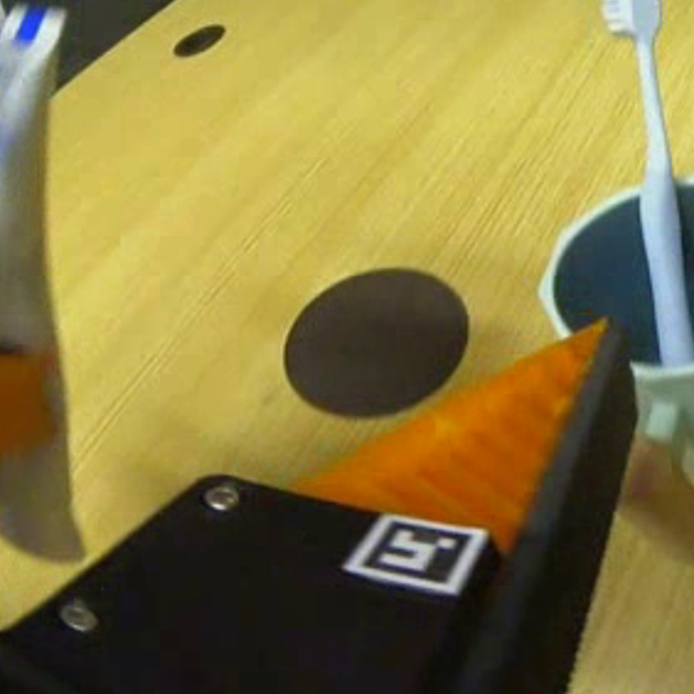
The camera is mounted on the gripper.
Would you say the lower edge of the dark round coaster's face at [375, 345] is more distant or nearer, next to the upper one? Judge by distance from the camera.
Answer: nearer
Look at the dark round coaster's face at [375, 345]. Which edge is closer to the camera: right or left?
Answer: the right edge
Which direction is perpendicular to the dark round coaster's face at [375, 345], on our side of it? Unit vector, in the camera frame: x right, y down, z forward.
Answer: x=-0.47, y=-0.53, z=-0.71
